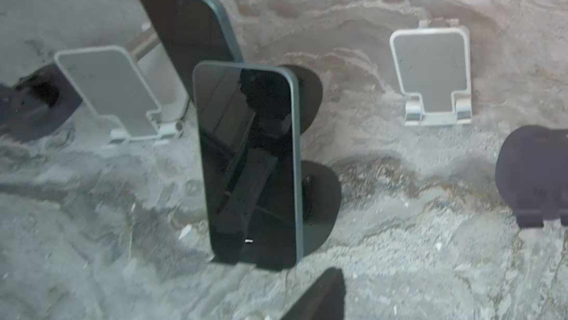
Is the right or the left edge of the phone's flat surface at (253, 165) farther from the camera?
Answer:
Left.
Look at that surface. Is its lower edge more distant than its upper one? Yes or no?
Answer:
Yes.
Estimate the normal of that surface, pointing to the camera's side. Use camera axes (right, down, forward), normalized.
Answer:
x=-0.52, y=0.38, z=-0.76
